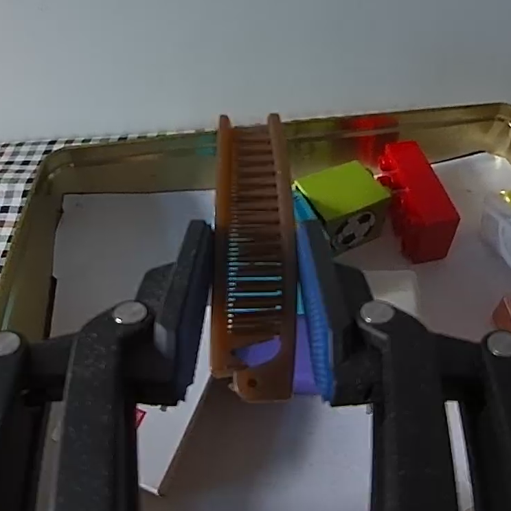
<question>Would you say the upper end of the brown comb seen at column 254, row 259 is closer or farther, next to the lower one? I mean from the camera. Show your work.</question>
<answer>Ends: upper column 256, row 113; lower column 252, row 402
Axis, lower to upper (right, down, forward): (0.01, -0.94, 0.35)
Result: farther</answer>
